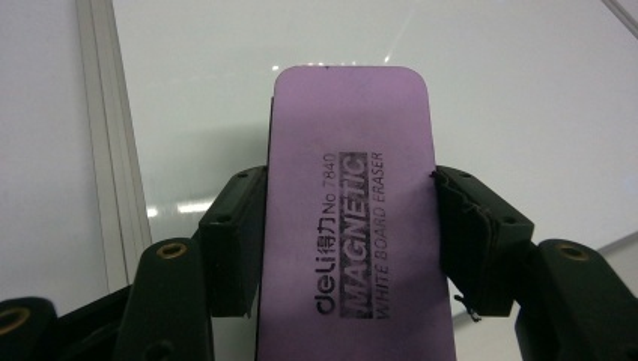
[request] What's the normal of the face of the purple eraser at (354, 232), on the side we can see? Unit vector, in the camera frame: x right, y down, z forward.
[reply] x=0.00, y=-0.33, z=-0.94
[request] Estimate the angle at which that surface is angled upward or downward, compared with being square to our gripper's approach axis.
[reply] up by 37°
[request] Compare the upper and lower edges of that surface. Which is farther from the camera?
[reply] upper
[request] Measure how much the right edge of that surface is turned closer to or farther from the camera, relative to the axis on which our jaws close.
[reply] 0°
